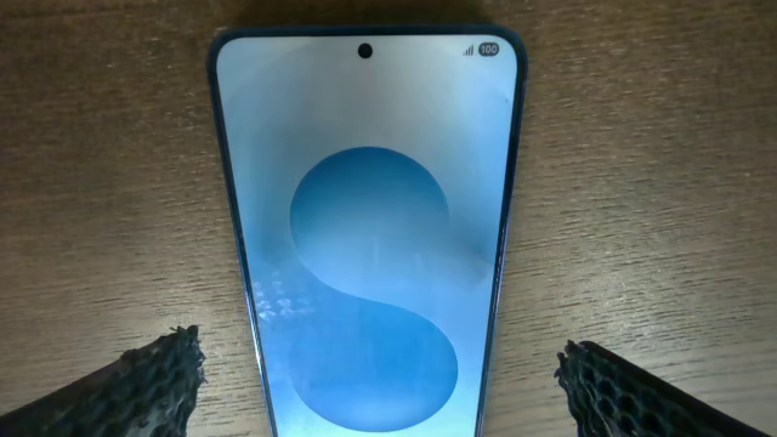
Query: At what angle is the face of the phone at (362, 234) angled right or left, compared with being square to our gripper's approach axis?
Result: Left by 1°.
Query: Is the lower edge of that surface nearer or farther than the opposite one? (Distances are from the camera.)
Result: Farther.
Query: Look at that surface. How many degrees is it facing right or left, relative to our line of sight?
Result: Left by 5°.
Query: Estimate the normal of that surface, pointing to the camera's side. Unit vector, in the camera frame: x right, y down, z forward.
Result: x=-0.02, y=0.39, z=-0.92
